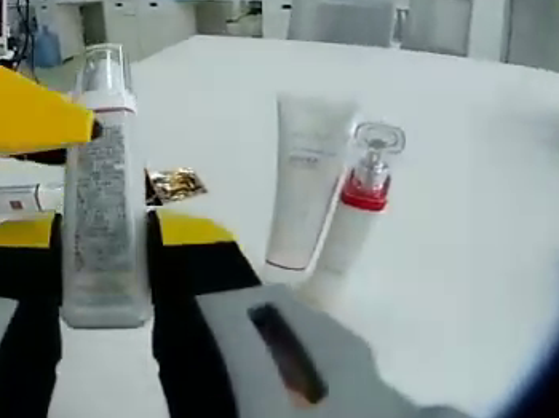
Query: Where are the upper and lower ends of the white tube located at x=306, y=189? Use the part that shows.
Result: x=320, y=97 and x=282, y=279
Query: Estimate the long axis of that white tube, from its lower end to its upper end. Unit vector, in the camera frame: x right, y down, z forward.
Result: [0.13, -0.81, -0.57]
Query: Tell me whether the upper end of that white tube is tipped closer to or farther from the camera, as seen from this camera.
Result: closer to the camera
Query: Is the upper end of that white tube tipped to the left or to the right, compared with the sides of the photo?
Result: to the right
